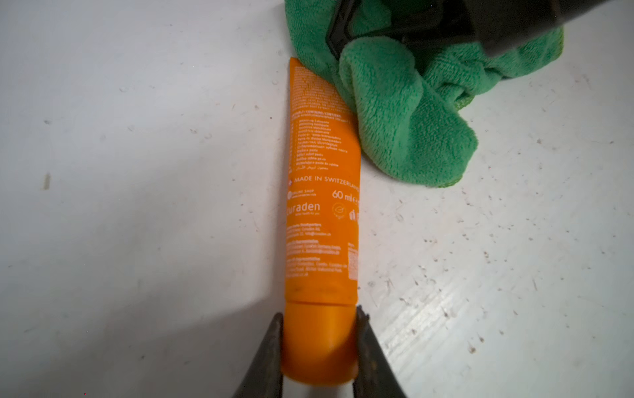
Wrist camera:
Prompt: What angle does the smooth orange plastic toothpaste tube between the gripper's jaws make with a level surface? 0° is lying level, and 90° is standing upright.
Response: 4 degrees

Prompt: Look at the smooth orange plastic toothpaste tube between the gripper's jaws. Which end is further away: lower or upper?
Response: upper

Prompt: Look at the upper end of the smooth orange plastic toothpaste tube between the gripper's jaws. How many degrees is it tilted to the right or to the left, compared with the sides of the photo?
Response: 1 degree right

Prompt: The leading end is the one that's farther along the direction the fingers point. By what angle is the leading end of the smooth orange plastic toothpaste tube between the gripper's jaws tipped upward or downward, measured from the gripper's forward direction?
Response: 43 degrees up

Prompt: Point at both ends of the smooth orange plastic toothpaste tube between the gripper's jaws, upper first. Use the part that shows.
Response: <323, 57> and <320, 384>

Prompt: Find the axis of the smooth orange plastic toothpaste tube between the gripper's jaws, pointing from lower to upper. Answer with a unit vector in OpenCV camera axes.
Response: [0.02, -0.94, 0.34]

